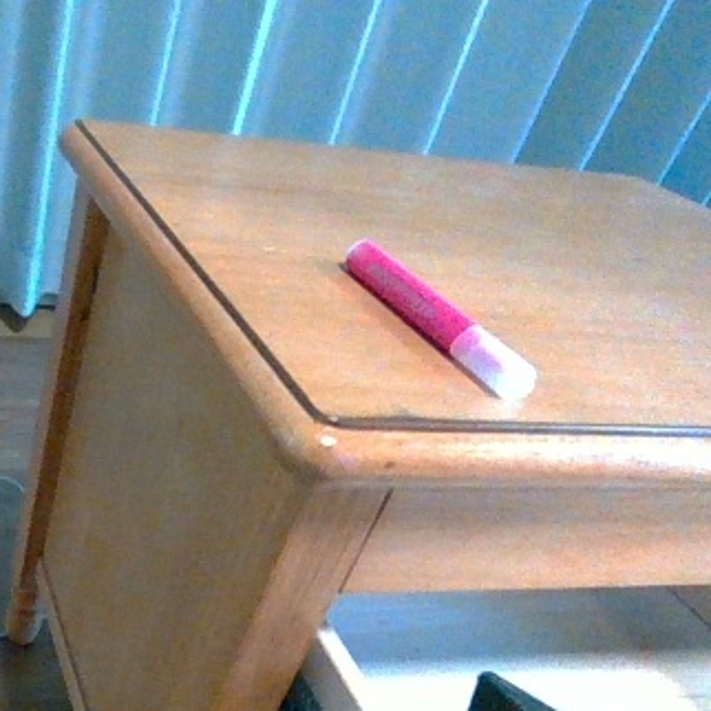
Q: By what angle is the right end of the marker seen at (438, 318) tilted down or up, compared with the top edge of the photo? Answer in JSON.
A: {"direction": "down", "degrees": 39}
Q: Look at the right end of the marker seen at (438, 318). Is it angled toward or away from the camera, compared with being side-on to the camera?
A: Toward
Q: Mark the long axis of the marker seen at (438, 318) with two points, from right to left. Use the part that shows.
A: (528, 393) and (350, 247)
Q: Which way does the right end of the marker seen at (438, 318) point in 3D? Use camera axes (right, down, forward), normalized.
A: (0.46, 0.49, -0.74)
